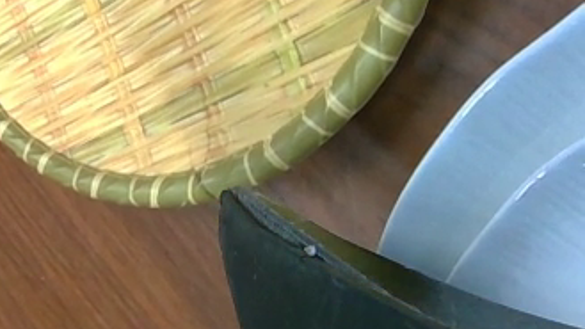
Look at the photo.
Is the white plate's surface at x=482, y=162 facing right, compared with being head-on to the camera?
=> no
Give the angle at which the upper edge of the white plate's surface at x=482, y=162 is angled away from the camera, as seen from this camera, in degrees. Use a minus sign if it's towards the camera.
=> -10
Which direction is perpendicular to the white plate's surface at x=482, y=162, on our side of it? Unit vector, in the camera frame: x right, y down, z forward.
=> x=-0.46, y=0.17, z=-0.87
